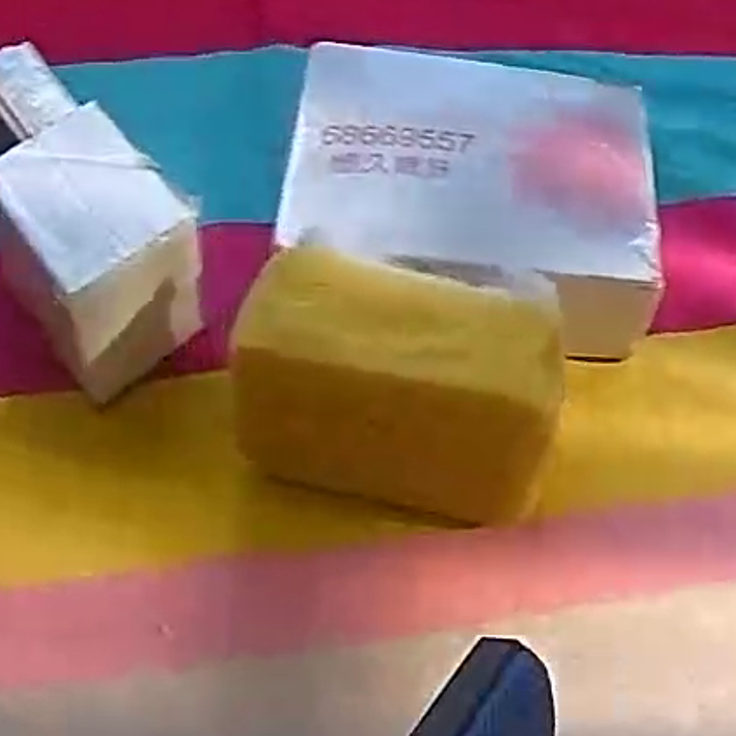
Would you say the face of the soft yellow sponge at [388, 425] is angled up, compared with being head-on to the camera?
no
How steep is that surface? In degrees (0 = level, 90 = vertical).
86 degrees
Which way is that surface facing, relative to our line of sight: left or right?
left
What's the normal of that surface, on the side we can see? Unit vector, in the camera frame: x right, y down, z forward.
x=-0.21, y=0.77, z=-0.60
